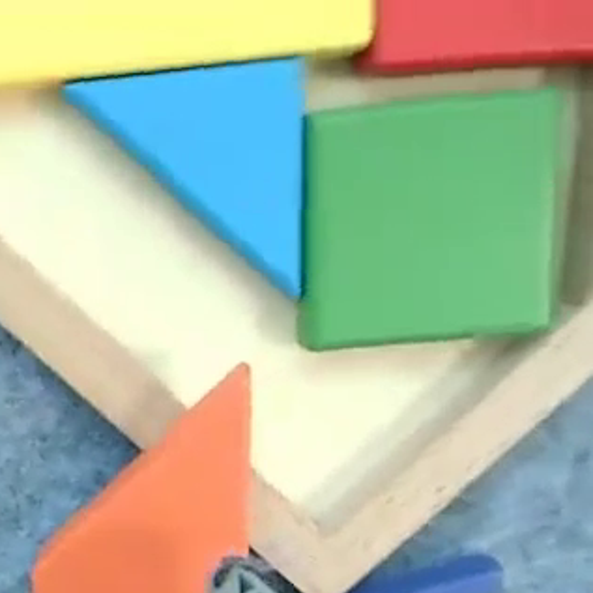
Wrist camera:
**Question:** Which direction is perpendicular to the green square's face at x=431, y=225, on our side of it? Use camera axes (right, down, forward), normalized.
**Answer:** [0.22, 0.07, -0.97]

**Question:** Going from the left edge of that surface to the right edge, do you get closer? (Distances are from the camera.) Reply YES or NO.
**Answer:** NO

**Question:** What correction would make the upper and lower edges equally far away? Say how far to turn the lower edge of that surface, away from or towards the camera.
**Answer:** 0°

